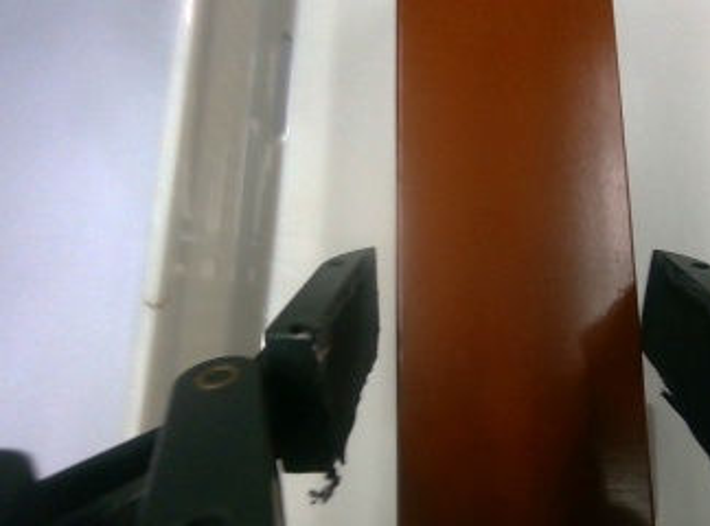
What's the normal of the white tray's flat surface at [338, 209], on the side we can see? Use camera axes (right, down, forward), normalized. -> (-0.09, -0.14, -0.99)
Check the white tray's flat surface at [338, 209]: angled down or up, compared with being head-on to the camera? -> Up
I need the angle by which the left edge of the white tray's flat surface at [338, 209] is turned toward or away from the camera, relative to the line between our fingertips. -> 7 deg toward
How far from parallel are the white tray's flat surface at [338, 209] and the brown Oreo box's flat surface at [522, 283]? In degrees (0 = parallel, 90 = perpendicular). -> 4 deg
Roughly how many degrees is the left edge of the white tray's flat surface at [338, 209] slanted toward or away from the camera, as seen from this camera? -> 7 deg away
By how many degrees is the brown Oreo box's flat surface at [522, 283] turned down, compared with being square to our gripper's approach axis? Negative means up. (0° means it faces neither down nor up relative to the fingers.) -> -27
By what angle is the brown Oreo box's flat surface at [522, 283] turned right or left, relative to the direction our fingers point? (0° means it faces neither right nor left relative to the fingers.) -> 3 deg right
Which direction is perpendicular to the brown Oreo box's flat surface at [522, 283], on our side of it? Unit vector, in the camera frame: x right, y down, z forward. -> (-0.16, -0.15, -0.98)
